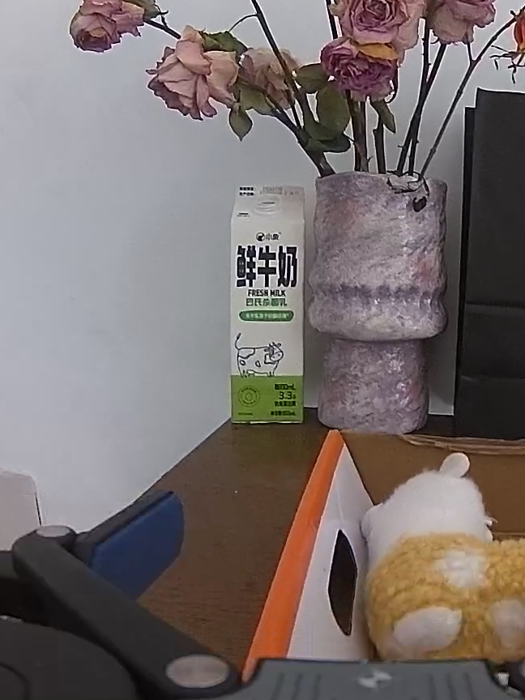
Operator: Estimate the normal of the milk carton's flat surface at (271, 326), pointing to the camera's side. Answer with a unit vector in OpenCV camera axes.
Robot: [-0.06, 0.16, -0.99]
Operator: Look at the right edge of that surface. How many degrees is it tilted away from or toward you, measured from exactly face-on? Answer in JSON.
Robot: {"direction": "toward", "degrees": 3}
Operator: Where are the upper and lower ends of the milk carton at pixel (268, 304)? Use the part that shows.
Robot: (267, 186) and (271, 423)
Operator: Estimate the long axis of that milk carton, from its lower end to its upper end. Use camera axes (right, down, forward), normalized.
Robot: [-0.03, -0.99, -0.15]
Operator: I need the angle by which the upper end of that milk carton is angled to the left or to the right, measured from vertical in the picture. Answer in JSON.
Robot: {"direction": "left", "degrees": 1}
